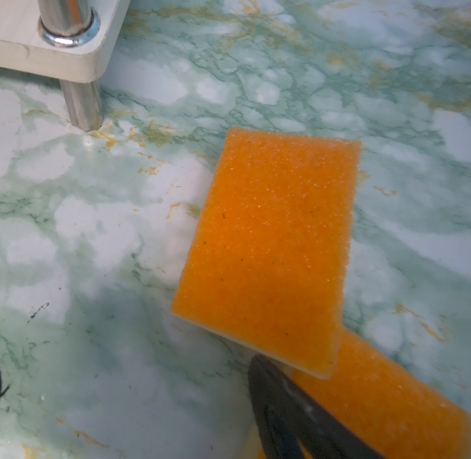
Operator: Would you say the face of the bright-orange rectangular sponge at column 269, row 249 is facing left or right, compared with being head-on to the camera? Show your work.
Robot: Normal (right, down, forward): x=0.08, y=-0.42, z=-0.90
Result: Right
